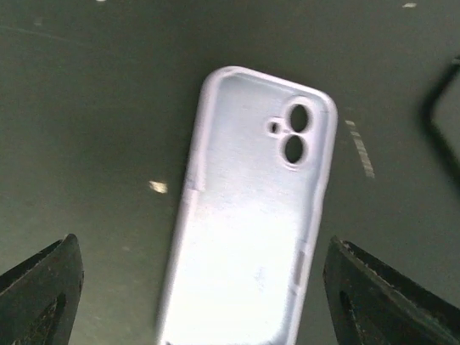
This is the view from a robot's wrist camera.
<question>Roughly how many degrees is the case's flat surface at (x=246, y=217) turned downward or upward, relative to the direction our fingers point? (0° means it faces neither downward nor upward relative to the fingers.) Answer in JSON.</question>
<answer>{"direction": "up", "degrees": 23}</answer>
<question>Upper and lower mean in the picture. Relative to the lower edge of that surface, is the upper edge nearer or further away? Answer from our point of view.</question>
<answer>Nearer.</answer>
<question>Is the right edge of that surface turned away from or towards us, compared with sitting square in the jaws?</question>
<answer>Away.</answer>
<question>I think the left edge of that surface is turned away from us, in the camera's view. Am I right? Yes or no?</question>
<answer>No.</answer>
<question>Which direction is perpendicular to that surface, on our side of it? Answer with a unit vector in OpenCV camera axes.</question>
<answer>x=0.43, y=0.11, z=-0.90</answer>
